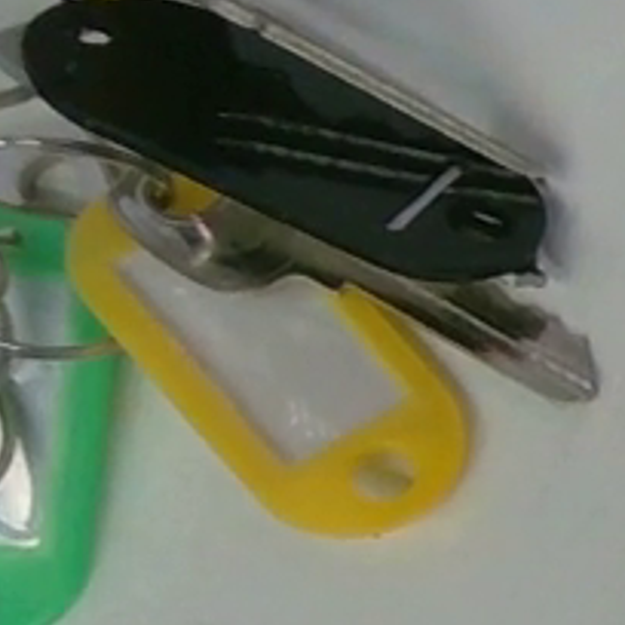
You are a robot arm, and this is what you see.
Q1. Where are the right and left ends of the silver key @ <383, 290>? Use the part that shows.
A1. <607, 362> and <111, 202>

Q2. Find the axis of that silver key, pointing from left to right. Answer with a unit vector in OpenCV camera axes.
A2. [0.88, 0.28, -0.39]

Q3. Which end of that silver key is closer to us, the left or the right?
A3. The right end.

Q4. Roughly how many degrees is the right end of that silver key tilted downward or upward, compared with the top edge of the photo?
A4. Downward by 18°.

